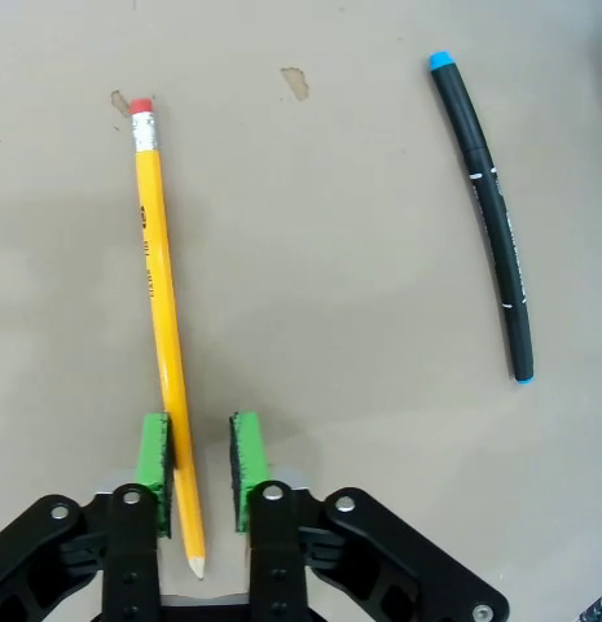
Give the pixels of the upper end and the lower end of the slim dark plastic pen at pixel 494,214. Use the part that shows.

437,52 and 524,383

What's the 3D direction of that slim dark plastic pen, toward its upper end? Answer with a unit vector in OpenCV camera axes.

(-0.32, -0.91, -0.26)

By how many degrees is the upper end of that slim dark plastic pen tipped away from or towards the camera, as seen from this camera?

12 degrees towards

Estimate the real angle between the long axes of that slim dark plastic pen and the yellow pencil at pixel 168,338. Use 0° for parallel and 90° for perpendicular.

15 degrees

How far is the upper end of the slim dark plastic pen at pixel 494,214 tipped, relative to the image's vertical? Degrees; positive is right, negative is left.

-15

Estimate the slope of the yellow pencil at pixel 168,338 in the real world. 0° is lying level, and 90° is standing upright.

2 degrees

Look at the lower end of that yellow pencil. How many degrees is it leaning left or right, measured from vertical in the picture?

7 degrees right

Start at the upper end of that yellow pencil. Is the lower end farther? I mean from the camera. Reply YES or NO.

YES

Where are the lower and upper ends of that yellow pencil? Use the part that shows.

201,577 and 139,99

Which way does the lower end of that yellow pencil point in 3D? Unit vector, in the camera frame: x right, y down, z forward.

(0.07, 0.98, 0.18)

